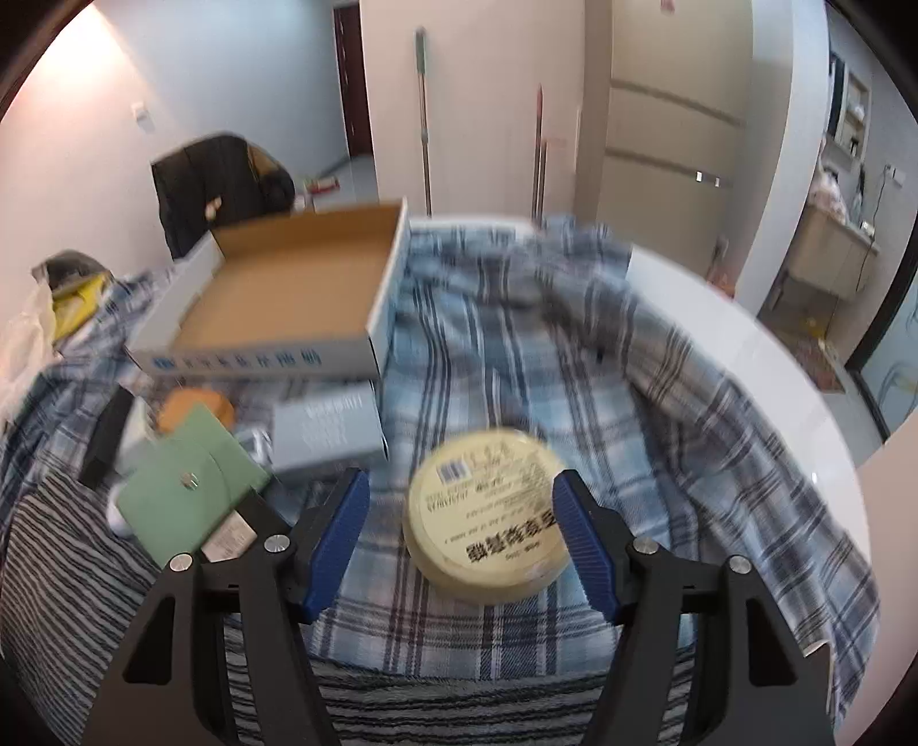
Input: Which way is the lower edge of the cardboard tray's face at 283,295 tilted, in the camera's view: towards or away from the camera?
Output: towards
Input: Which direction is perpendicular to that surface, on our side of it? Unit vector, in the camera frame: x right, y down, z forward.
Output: x=-0.02, y=-0.60, z=-0.80
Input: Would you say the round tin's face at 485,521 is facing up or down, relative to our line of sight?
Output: up
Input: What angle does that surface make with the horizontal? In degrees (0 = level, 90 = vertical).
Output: 1 degree
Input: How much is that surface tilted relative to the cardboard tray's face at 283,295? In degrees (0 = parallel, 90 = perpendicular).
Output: 4 degrees
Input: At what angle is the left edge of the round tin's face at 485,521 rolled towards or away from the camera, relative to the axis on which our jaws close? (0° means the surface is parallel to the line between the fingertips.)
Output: away by 2 degrees
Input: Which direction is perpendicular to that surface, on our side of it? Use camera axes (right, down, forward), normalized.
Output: x=-0.03, y=-0.65, z=-0.76
